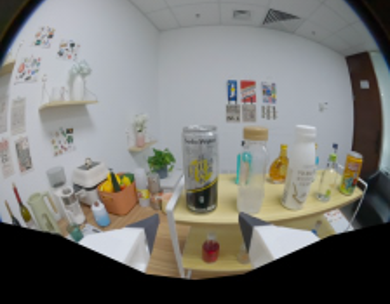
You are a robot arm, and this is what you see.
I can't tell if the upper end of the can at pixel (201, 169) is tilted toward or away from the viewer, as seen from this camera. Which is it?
Toward
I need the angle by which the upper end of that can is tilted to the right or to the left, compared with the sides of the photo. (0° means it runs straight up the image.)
1 degree left
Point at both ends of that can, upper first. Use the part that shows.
(200, 125) and (201, 212)
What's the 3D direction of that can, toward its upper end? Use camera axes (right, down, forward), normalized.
[-0.03, -0.96, -0.28]
